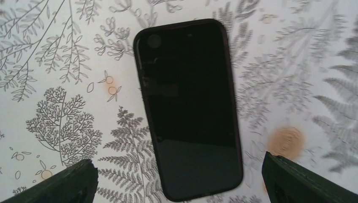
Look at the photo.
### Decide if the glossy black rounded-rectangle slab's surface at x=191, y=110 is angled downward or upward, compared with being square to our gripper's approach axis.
upward

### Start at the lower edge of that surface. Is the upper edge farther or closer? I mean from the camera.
closer

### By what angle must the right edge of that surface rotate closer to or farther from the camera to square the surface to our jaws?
turn it 9 degrees closer to the camera

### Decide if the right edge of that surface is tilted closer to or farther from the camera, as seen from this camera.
farther from the camera

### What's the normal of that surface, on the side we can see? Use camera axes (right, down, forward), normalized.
x=0.12, y=0.16, z=-0.98

